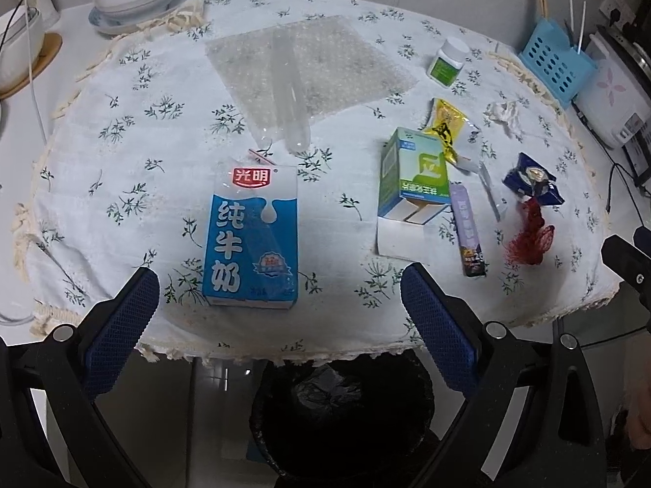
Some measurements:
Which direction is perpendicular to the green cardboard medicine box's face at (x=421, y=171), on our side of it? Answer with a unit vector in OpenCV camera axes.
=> [0.15, -0.30, -0.94]
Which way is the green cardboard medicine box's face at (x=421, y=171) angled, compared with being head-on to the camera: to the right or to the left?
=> Right.
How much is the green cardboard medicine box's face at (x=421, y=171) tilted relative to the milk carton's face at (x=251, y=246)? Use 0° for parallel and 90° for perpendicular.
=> 5 degrees.
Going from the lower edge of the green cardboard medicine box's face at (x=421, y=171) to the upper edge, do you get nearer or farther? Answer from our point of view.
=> Farther.
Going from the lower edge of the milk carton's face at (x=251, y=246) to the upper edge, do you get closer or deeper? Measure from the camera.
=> Deeper.
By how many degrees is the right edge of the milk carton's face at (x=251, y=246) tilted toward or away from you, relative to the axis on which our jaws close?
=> 4 degrees away.
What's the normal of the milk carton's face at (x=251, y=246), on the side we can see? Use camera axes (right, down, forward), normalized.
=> [0.22, -0.35, -0.91]
